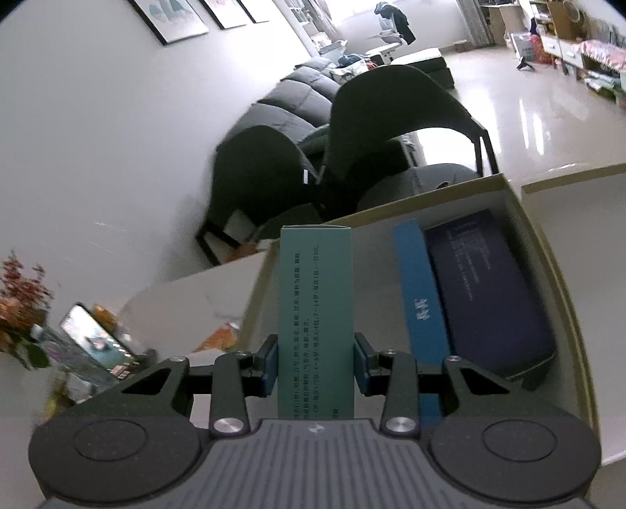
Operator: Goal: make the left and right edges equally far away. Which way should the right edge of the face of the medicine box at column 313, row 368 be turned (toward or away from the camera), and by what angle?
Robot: turn it 2° away from the camera
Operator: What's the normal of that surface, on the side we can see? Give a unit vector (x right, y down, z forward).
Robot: [-0.04, -0.29, -0.96]
